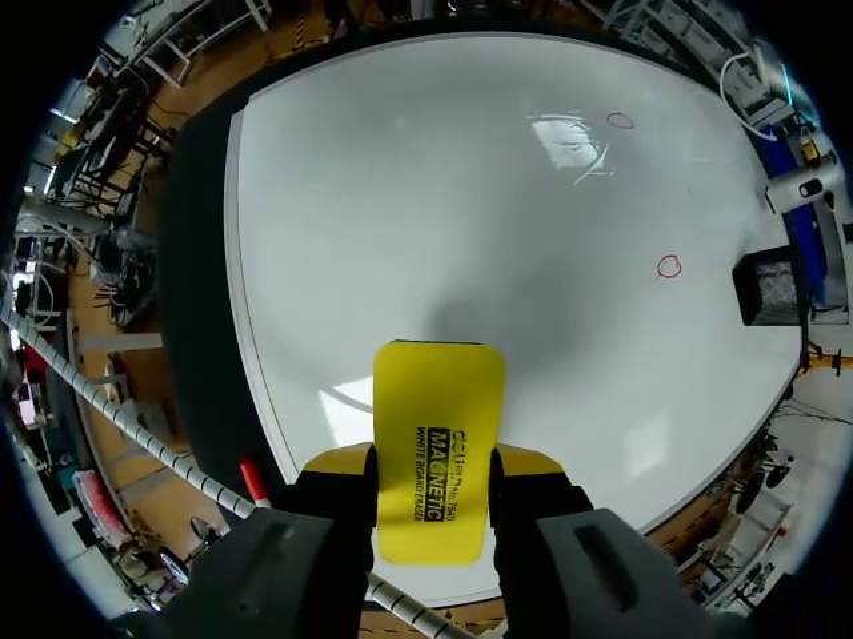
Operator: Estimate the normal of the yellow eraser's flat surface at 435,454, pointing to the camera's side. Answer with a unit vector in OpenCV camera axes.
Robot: x=-0.02, y=-0.09, z=-1.00
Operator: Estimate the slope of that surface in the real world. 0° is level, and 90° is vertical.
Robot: 4 degrees
